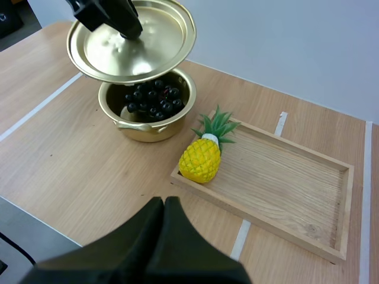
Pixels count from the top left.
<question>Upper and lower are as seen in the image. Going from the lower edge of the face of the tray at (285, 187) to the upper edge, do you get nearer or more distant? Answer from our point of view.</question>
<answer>More distant</answer>
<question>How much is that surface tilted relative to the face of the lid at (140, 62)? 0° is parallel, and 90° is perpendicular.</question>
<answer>13 deg</answer>
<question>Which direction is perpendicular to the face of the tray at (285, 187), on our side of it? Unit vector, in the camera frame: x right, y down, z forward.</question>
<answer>(0.03, -0.58, -0.81)</answer>
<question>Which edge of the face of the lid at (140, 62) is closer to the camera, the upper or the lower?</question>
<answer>The lower edge</answer>
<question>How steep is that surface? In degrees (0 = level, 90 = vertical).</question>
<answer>14 deg</answer>
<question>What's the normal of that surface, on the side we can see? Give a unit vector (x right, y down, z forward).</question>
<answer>(0.02, -0.37, -0.93)</answer>
